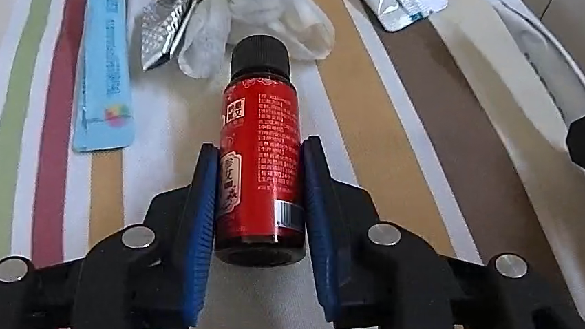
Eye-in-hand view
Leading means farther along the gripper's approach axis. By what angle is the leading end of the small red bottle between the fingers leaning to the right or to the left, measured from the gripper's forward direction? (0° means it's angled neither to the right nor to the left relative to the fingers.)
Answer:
2° right
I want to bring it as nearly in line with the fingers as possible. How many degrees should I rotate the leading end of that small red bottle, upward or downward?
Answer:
turn it 33° down
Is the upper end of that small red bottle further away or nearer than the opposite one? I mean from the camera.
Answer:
further away
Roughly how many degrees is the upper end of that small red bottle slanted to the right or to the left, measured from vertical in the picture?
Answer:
2° right
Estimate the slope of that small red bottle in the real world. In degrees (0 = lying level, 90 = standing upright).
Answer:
2°
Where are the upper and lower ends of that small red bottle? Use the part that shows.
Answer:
(264, 35) and (257, 266)
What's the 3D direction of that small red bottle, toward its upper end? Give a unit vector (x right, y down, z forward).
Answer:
x=-0.02, y=-0.89, z=0.45
